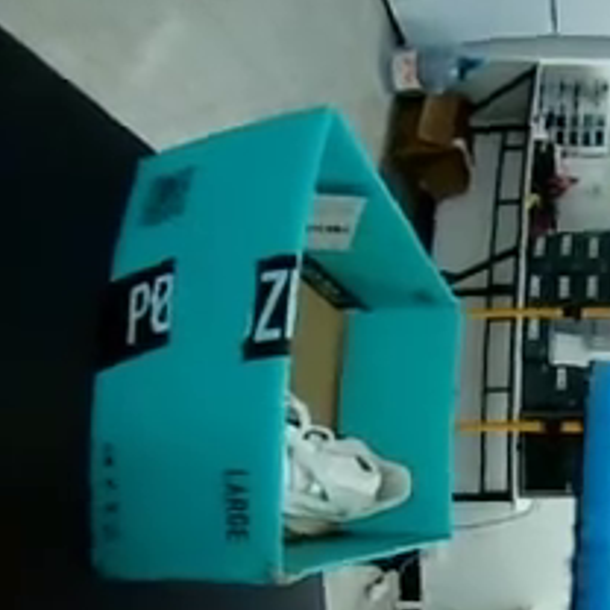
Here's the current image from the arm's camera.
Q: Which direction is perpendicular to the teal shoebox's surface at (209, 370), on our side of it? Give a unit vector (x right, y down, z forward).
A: (-0.46, -0.29, -0.84)
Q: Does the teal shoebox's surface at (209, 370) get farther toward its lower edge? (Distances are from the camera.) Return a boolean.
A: false
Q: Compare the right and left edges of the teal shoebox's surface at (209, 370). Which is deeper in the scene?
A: left
